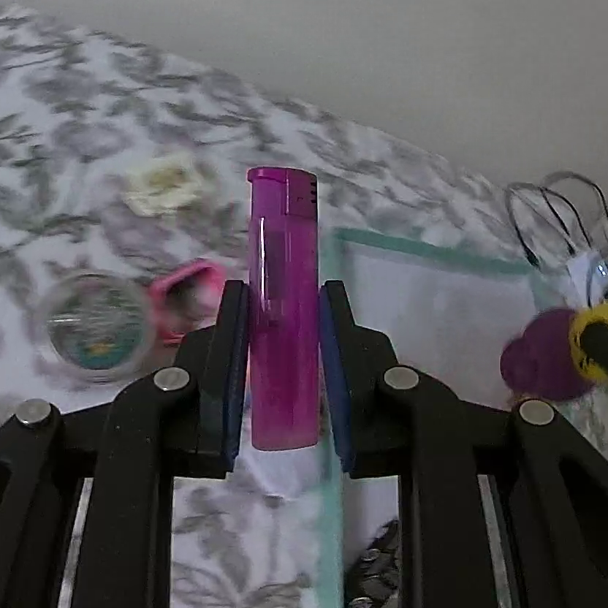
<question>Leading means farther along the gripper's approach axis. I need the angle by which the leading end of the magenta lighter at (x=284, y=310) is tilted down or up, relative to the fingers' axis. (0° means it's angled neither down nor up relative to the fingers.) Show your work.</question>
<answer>Ends: upper (x=282, y=167); lower (x=286, y=451)
Axis, lower to upper (right, down, forward): [-0.02, -1.00, -0.02]
Fingers: [-0.06, -0.52, 0.85]
Result: 60 degrees up</answer>
